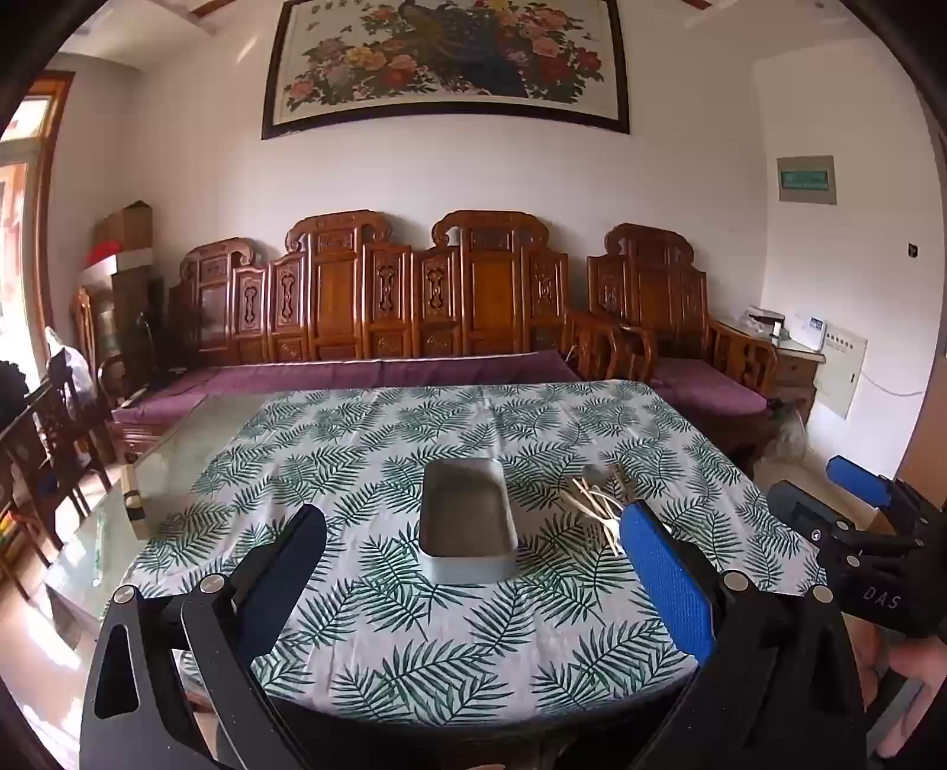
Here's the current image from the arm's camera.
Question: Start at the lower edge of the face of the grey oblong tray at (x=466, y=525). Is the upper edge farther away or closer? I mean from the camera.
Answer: farther away

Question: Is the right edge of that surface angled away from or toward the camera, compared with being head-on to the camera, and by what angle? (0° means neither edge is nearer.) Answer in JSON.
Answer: {"direction": "away", "degrees": 1}

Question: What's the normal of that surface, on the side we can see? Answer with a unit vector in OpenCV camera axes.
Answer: x=0.02, y=-0.91, z=-0.40

